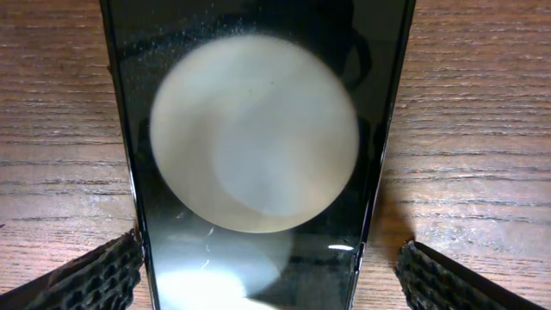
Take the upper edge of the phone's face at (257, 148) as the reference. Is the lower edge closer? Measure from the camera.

nope

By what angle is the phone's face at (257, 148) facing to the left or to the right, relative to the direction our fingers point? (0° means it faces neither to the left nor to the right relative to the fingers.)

to the left by 1°

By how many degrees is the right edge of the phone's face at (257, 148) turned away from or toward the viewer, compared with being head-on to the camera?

toward the viewer by 5°

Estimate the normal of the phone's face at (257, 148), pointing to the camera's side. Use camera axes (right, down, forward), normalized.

(-0.02, 0.37, -0.93)

